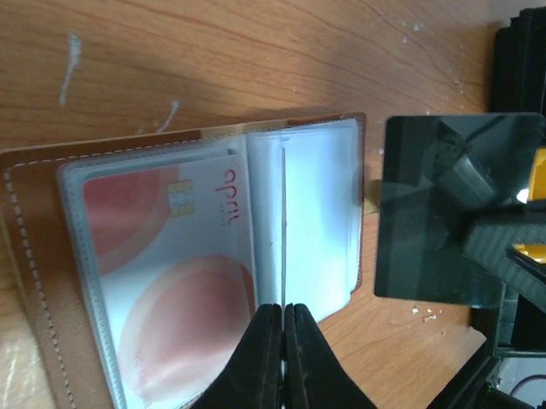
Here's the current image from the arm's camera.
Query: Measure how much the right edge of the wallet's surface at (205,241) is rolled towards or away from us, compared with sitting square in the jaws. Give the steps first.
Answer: Normal (right, down, forward): (0.67, 0.14, -0.72)
Line between the fingertips: (1.00, -0.01, -0.03)
Result: 44 degrees away from us
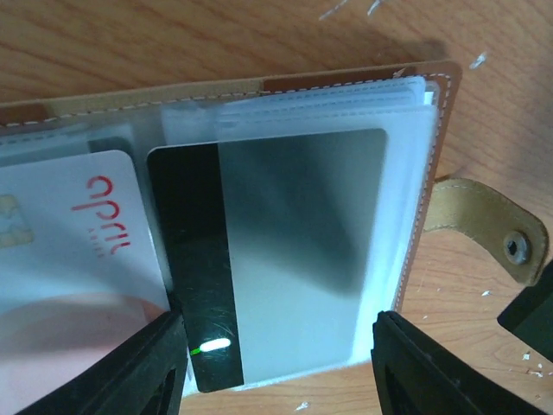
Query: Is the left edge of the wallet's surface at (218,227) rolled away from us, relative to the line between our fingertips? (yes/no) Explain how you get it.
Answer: Normal (right, down, forward): (0.29, 0.47, -0.83)
Line between the fingertips: (1.00, -0.01, -0.01)
Result: No
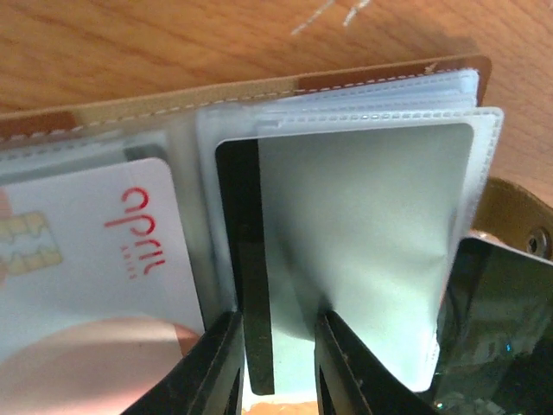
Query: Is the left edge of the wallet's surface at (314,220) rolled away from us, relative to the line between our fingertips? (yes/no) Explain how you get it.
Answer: Normal (right, down, forward): (0.16, 0.42, -0.89)
Line between the fingertips: (1.00, -0.01, -0.01)
Result: No
